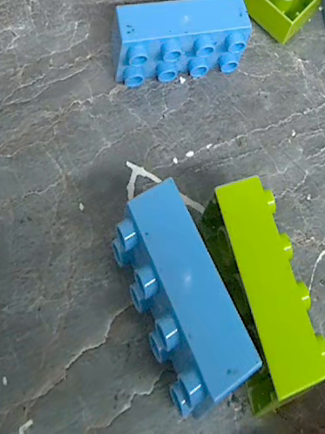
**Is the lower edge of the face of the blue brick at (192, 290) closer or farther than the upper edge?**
Closer

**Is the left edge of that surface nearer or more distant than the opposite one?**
Nearer

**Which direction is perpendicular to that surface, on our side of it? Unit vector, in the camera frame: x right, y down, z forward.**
(0.14, -0.34, -0.93)

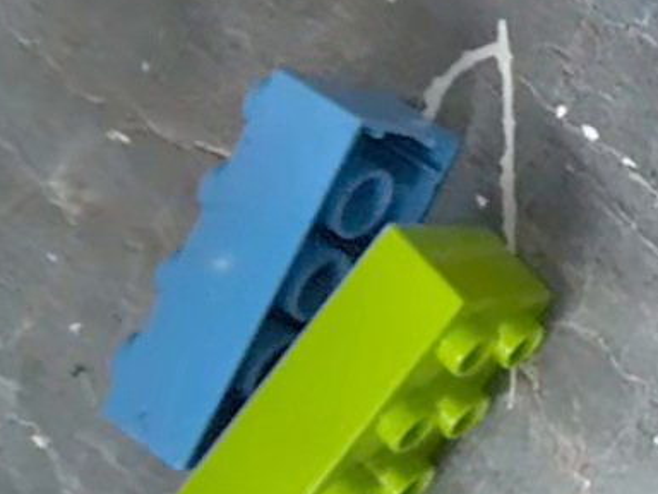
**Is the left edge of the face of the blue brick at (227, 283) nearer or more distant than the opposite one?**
More distant

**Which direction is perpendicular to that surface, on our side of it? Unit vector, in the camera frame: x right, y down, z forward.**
(-0.59, -0.01, -0.81)

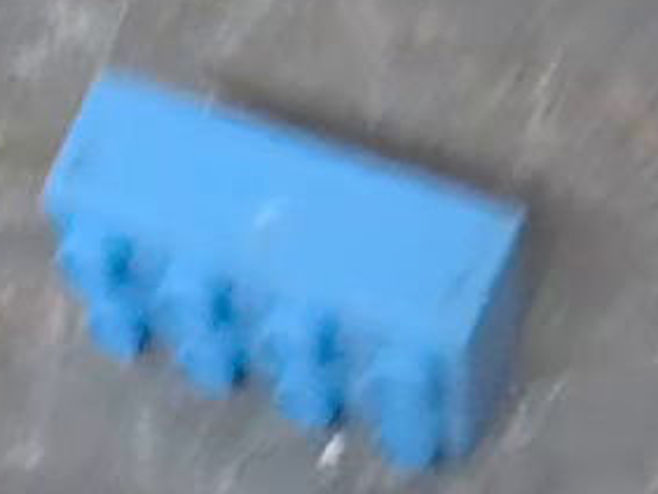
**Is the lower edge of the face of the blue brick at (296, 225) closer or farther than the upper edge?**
Closer

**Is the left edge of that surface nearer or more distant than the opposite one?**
More distant

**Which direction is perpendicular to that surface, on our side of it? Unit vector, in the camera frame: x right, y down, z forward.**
(-0.11, -0.51, -0.85)

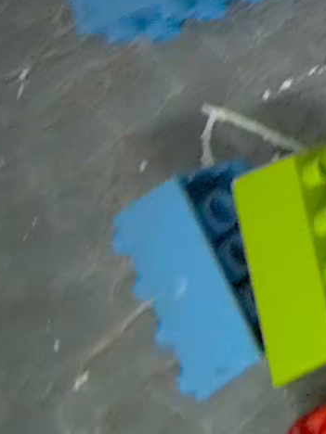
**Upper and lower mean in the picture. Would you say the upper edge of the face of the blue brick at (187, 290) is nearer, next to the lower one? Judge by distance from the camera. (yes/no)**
Yes

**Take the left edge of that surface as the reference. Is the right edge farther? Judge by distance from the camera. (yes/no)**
No

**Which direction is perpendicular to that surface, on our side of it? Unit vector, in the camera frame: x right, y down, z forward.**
(-0.58, 0.16, -0.80)

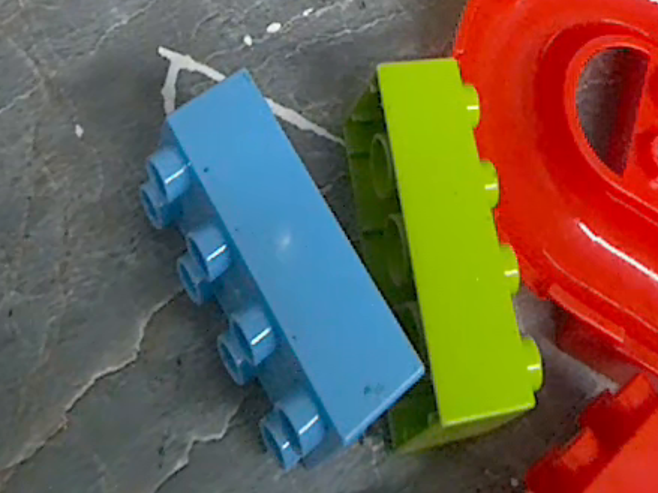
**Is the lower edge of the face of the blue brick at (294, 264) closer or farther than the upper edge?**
Closer

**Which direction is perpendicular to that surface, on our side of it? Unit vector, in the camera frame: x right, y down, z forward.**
(0.21, -0.26, -0.94)

